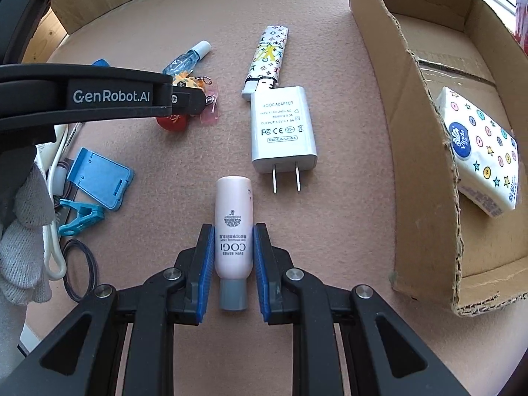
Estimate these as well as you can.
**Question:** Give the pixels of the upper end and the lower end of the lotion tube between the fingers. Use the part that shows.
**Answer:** column 233, row 175 and column 234, row 310

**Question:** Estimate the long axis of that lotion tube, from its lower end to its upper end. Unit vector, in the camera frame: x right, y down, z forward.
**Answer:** (-0.04, -0.98, 0.18)

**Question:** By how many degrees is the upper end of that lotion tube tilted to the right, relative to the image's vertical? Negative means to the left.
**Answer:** -1

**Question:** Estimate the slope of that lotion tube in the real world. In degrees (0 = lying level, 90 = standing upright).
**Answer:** 3°.

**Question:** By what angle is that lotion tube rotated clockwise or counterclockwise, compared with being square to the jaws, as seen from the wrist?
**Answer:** 1° CCW.

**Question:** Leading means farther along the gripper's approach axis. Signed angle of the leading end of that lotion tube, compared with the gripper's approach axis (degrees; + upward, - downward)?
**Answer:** 58

